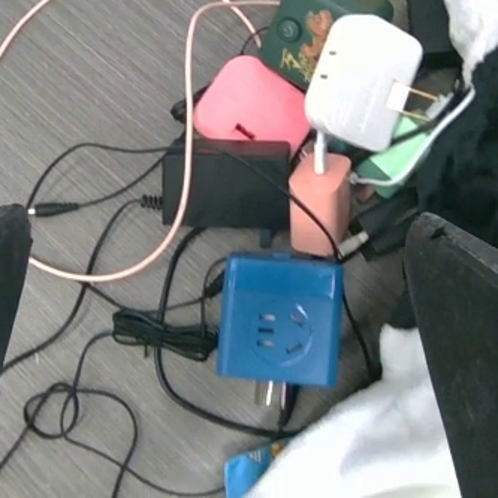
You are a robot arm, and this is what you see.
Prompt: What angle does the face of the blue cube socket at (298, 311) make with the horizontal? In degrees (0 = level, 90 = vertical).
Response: 10°

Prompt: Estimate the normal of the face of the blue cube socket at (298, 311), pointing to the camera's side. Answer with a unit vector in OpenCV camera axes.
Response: [-0.01, 0.03, -1.00]

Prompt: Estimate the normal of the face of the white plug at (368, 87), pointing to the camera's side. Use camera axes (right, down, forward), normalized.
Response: [0.49, 0.31, -0.81]

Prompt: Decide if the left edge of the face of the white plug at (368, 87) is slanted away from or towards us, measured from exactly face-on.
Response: towards us

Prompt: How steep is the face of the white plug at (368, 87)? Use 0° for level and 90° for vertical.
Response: 40°

